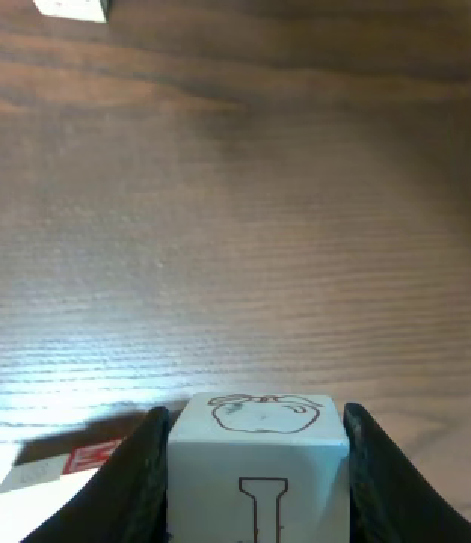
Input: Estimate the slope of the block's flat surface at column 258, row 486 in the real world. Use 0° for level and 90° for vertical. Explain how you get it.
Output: Normal (right, down, forward): (-0.04, 0.05, -1.00)
Up: (0.12, 0.08, -0.99)
Result: 9°
